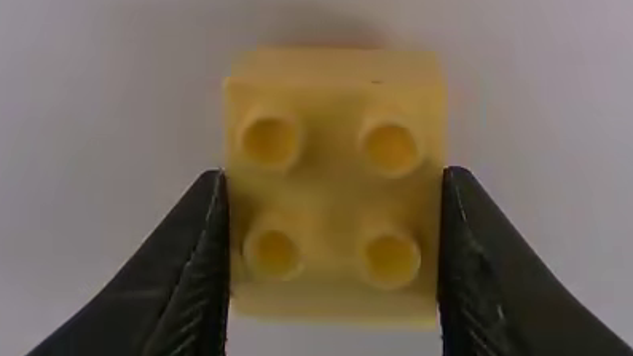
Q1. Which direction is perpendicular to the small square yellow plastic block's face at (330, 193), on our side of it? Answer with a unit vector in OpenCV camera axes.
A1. (-0.11, 0.33, -0.94)

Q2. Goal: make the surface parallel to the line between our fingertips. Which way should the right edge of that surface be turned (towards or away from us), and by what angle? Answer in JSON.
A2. {"turn": "away", "degrees": 6}

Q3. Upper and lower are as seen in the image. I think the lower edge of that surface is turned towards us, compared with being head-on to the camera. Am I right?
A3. no

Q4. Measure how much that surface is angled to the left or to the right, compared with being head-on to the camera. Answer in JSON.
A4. {"direction": "left", "degrees": 6}

